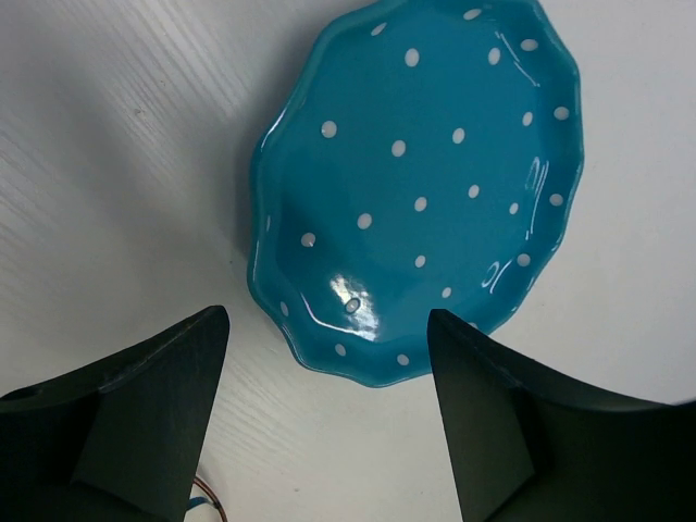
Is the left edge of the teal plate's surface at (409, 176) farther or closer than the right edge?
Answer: closer
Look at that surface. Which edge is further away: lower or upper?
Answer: the lower edge
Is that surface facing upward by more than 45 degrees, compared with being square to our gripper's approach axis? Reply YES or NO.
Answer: NO
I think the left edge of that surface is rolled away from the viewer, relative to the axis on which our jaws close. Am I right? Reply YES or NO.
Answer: NO
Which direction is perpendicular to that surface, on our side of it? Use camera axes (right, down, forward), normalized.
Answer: (0.48, 0.37, -0.80)
